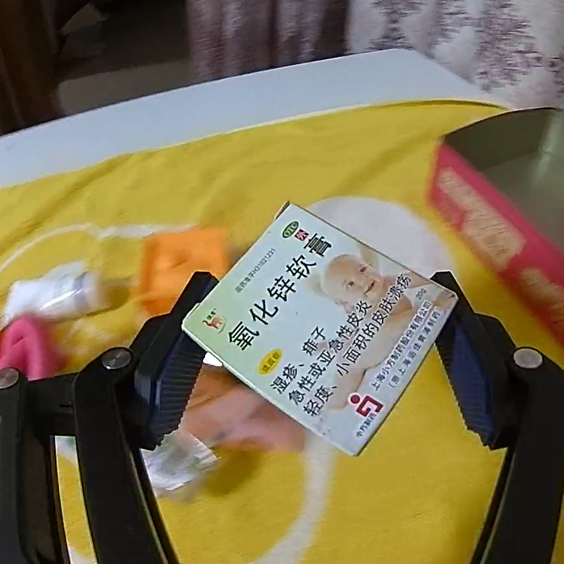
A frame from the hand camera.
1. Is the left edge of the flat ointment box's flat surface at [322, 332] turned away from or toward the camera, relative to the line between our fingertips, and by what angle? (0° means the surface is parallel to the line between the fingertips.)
Away by 1 deg
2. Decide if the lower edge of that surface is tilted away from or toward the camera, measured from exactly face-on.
Toward
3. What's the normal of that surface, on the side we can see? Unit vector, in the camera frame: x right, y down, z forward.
x=-0.10, y=-0.39, z=-0.92
